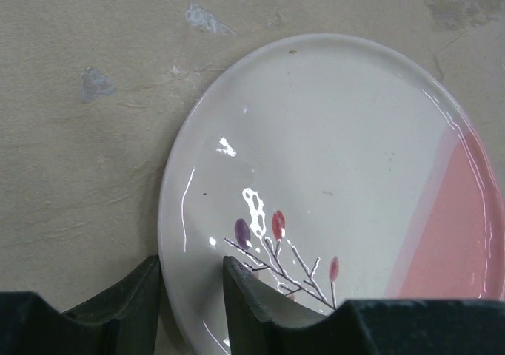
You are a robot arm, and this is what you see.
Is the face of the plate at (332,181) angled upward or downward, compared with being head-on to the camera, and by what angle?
upward by 4°
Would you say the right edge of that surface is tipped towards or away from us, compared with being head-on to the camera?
away from us
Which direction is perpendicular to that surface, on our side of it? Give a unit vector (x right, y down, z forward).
x=0.39, y=-0.07, z=-0.92
